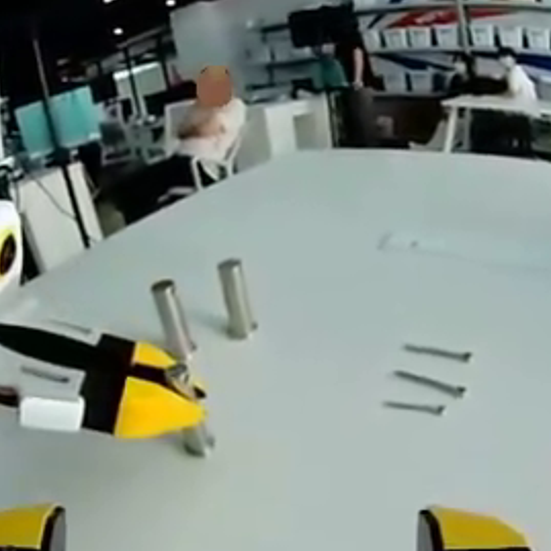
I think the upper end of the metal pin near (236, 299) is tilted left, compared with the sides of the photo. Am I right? Yes
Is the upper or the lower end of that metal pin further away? Lower
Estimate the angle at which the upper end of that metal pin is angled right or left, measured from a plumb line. 1° left
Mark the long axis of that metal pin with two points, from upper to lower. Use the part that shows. (228, 260) and (244, 338)
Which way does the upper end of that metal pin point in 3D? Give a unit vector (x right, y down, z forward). x=-0.14, y=-0.90, z=-0.41
